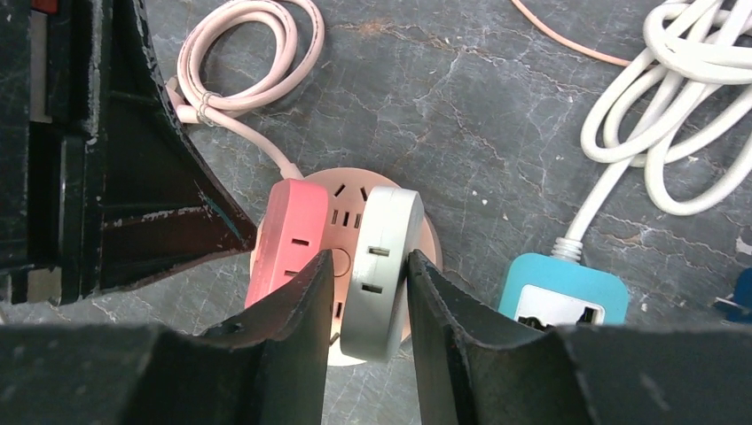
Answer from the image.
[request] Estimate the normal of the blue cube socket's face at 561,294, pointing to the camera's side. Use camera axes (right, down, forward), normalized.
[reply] [-0.26, -0.17, -0.95]
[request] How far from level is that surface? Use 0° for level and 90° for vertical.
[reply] 1 degree
